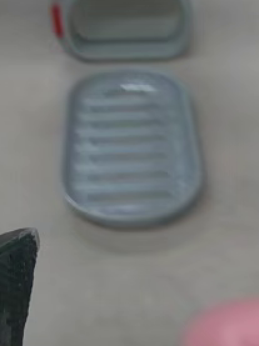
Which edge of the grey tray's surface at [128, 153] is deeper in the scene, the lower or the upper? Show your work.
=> Normal (right, down, forward): [-0.07, -0.70, -0.71]
Result: Upper
